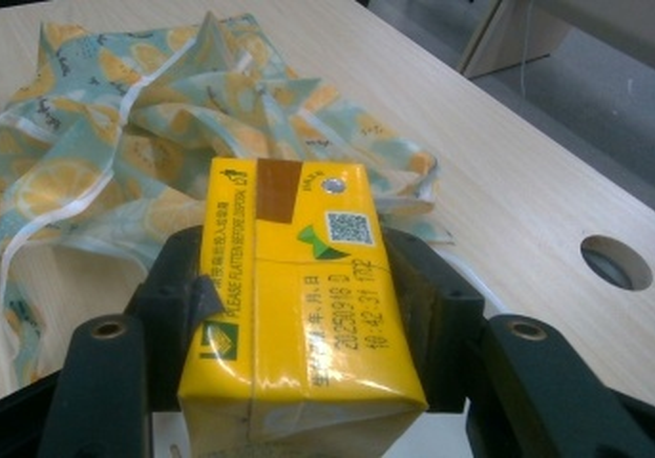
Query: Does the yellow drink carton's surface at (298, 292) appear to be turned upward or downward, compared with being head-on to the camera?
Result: up
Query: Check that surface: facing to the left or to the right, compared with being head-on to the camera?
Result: right
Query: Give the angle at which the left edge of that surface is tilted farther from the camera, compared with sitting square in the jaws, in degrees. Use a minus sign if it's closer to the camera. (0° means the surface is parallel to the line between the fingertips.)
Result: -2
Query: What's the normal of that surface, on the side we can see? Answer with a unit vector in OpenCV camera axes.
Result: [0.18, -0.64, -0.75]
